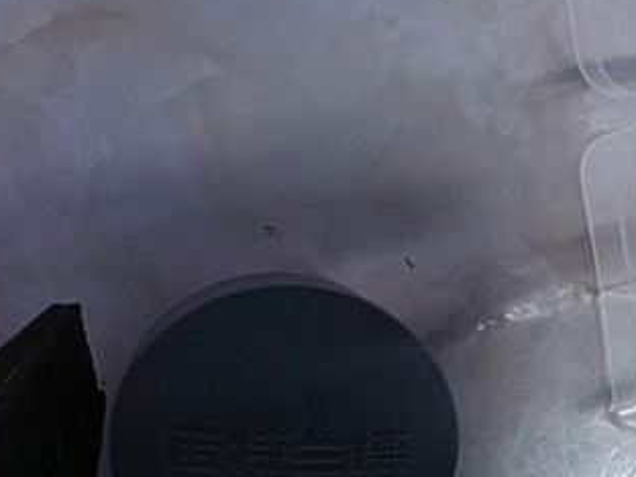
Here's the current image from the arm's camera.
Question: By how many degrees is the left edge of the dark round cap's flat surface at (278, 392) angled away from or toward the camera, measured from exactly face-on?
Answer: 5 deg toward

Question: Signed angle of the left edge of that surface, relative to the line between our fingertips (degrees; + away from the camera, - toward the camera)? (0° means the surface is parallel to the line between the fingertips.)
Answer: -12

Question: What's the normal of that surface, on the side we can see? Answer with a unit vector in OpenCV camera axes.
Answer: (0.14, -0.08, -0.99)

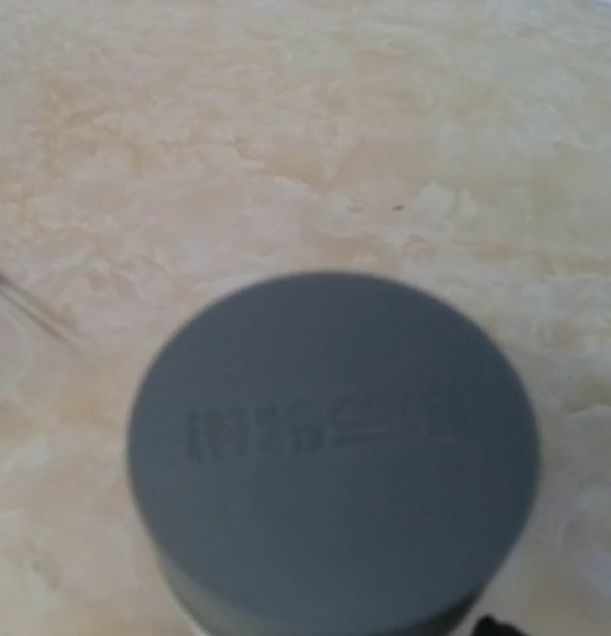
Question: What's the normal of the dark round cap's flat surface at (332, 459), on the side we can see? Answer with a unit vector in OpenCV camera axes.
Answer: (-0.05, -0.62, -0.78)

